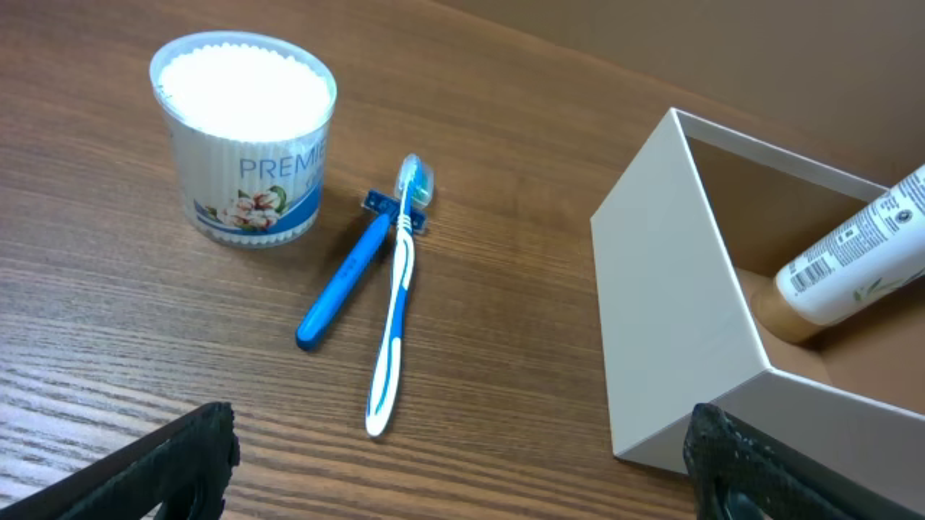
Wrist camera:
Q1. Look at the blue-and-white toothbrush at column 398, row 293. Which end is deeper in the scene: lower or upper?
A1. upper

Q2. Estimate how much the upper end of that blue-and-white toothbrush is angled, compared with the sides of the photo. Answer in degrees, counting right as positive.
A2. 8

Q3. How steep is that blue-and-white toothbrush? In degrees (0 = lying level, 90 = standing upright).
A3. 4°

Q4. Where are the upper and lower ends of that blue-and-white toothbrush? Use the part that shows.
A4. column 418, row 155 and column 378, row 437

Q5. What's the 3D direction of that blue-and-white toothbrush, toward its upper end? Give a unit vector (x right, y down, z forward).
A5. x=0.04, y=-0.80, z=0.61

